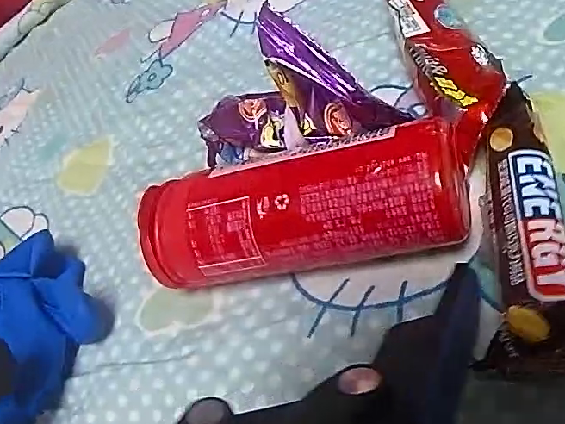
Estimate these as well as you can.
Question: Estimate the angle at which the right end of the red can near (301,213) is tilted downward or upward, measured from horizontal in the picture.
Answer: 11 deg up

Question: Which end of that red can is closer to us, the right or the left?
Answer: Right

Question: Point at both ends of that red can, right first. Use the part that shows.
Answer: (467,182) and (139,243)

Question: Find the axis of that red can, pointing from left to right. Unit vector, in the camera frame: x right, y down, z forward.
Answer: x=0.88, y=-0.17, z=-0.44

